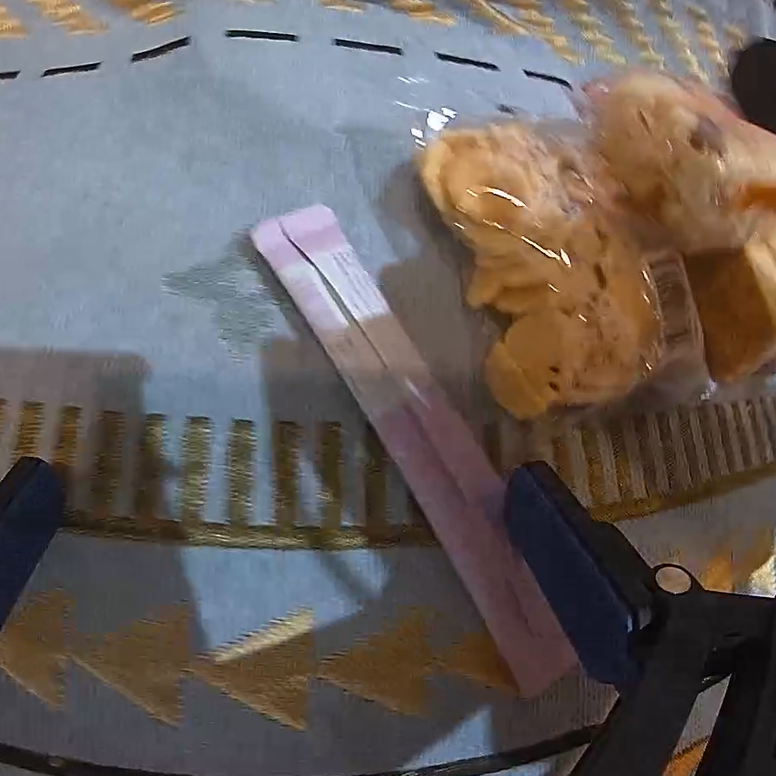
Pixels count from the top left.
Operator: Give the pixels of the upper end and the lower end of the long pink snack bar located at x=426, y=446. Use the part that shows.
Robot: x=284, y=207 and x=554, y=685
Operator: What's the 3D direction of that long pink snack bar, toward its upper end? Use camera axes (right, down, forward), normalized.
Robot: [-0.49, -0.85, 0.19]
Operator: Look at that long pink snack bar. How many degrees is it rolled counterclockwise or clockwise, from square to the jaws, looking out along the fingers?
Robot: Counterclockwise by 33 degrees.
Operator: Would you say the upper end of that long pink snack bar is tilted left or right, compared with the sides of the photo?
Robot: Left.
